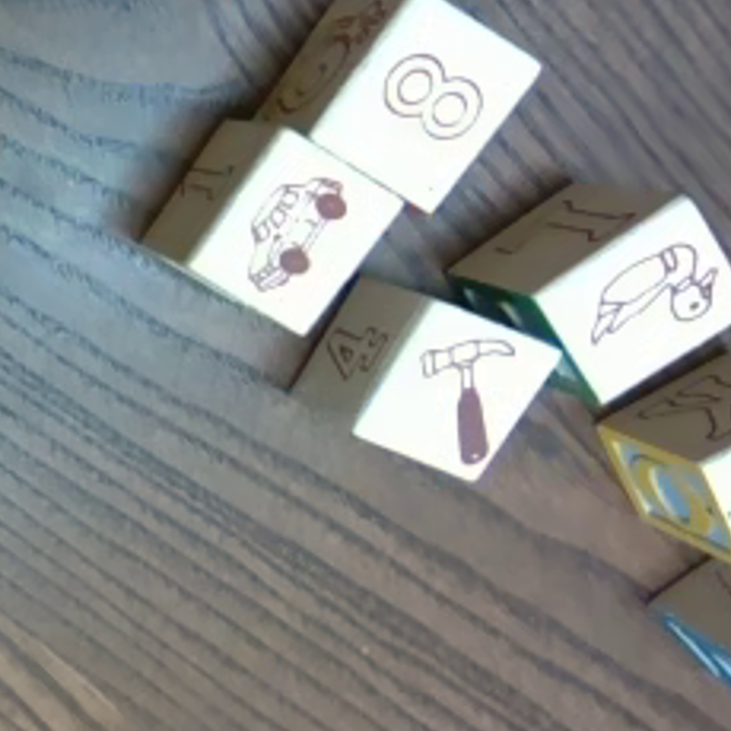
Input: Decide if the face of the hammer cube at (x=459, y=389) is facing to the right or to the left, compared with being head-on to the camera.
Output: right
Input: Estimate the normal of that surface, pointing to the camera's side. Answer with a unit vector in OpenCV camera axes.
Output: x=0.45, y=0.26, z=-0.86
